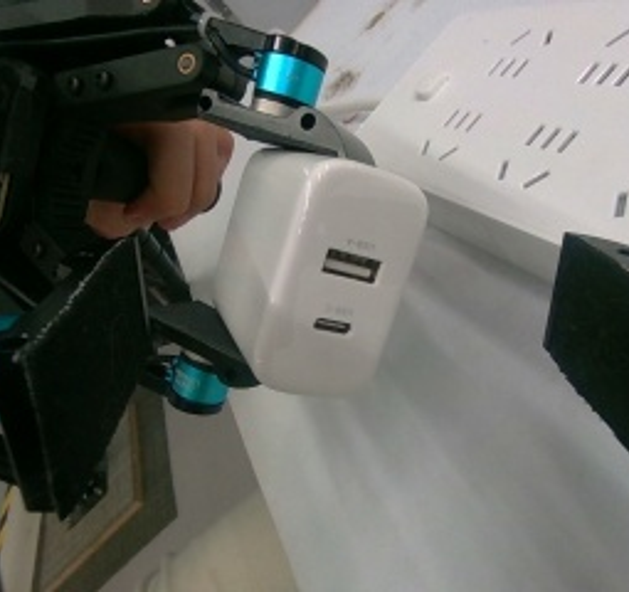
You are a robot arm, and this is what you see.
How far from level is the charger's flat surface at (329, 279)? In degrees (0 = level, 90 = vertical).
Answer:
76°
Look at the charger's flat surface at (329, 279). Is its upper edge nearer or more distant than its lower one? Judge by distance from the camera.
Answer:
Nearer
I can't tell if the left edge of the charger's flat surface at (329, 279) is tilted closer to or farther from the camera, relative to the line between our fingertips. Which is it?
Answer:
Closer
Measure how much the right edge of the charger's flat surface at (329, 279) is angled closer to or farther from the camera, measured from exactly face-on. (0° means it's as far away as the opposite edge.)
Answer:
Farther by 13°
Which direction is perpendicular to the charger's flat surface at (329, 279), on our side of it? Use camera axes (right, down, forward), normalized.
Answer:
x=0.20, y=0.30, z=-0.93
